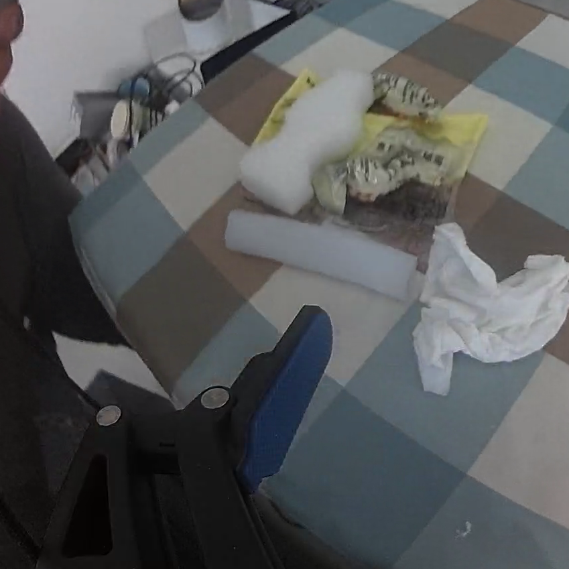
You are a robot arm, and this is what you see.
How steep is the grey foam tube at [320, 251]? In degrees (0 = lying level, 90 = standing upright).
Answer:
0 degrees
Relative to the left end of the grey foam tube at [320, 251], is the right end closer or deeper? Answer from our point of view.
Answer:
closer
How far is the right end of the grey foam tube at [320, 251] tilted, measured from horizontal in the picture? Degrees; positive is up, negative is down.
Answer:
-16
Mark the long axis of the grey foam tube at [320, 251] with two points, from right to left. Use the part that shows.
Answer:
[414, 276] and [227, 222]
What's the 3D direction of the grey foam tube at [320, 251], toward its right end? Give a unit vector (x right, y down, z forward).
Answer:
[0.85, 0.27, -0.45]
